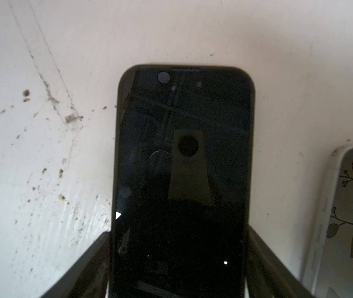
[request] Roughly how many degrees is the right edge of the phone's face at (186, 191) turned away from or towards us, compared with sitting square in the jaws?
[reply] 3° towards us
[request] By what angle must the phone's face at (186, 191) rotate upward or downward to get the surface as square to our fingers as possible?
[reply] turn it 28° downward
